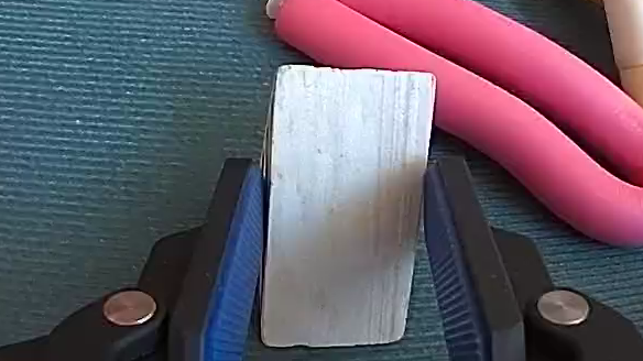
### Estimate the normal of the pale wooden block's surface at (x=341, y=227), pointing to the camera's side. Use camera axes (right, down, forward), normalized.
x=0.10, y=0.33, z=-0.94

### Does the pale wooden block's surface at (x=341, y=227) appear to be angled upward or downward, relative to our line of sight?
down

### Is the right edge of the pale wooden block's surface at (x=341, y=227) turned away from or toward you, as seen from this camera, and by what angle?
8 degrees away

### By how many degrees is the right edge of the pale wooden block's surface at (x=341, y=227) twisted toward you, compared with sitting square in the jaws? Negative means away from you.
-7

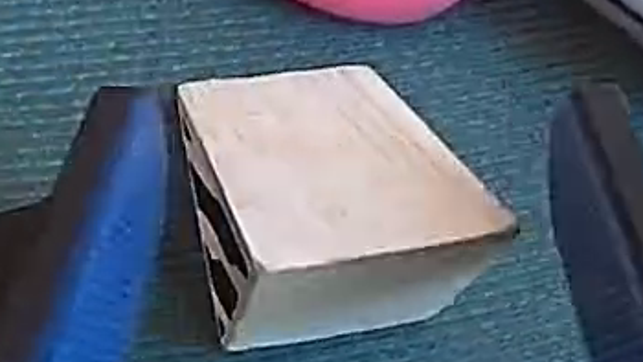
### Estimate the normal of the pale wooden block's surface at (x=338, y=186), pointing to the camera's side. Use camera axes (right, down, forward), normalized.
x=0.09, y=-0.69, z=-0.72

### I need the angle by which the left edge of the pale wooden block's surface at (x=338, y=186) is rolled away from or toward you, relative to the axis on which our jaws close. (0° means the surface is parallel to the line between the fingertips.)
5 degrees toward

